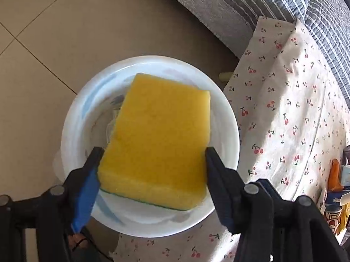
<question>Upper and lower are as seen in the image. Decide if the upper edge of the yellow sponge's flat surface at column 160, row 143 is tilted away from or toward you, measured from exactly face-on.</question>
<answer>Away from me.</answer>
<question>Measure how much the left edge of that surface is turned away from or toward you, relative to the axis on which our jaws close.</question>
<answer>3 deg toward me.</answer>
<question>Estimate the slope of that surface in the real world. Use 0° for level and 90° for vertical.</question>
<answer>33 deg.</answer>
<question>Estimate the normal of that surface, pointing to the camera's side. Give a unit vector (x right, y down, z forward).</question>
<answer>[0.16, -0.52, -0.84]</answer>
